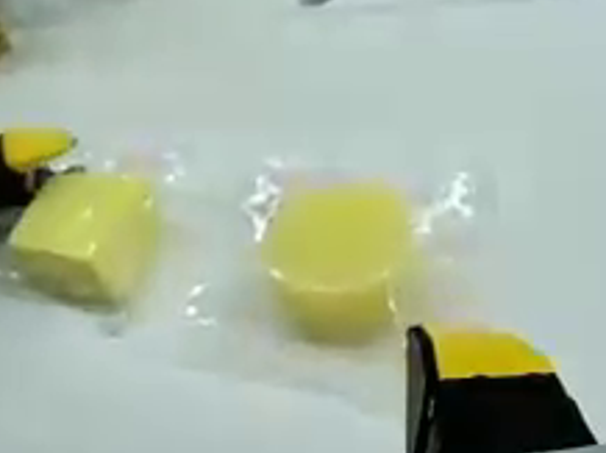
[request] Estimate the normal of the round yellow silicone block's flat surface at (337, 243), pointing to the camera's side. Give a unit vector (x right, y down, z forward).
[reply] (-0.29, -0.61, -0.74)
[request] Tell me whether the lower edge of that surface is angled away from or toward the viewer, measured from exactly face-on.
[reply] Toward.
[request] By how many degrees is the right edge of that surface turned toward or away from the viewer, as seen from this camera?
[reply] Toward by 18 degrees.
